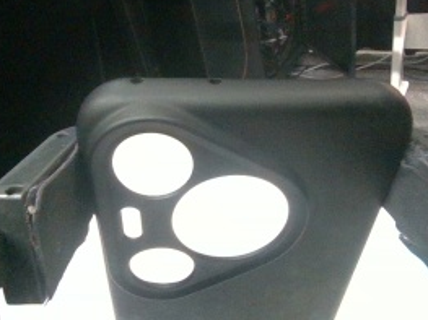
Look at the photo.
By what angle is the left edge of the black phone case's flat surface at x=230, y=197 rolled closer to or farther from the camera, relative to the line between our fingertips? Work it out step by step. Normal (right, down, forward): x=0.09, y=0.47, z=-0.88
Line between the fingertips: x=1.00, y=0.00, z=0.04
Result: closer by 3 deg
